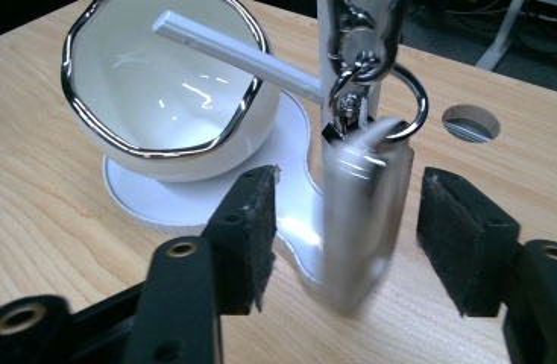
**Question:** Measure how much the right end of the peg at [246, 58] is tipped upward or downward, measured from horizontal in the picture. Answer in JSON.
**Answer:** {"direction": "down", "degrees": 24}

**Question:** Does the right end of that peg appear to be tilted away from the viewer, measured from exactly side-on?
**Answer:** Yes.

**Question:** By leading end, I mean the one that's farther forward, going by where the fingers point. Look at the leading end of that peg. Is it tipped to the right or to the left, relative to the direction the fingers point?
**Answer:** Right.

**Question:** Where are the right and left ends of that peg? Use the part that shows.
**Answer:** [324, 93] and [154, 17]

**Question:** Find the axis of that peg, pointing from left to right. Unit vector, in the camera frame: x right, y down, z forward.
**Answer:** [0.89, 0.24, 0.38]

